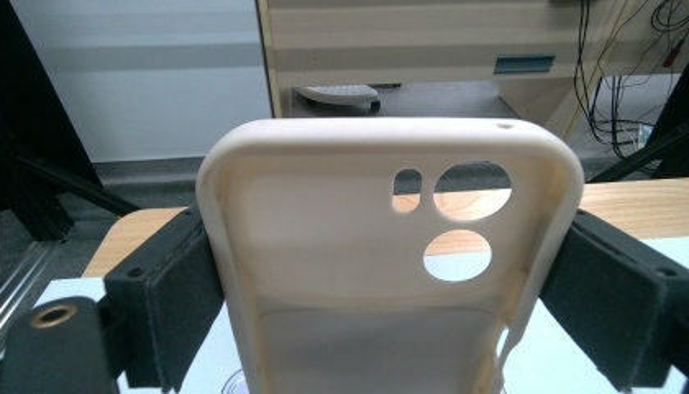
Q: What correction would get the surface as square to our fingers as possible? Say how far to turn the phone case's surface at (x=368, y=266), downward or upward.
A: Turn it up by 10 degrees.
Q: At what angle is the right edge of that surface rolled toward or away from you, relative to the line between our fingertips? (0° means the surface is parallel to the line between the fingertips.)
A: Away by 1 degree.
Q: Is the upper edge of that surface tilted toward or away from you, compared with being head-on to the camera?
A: Toward.
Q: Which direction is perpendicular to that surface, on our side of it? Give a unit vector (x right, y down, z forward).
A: [0.03, 0.46, -0.89]
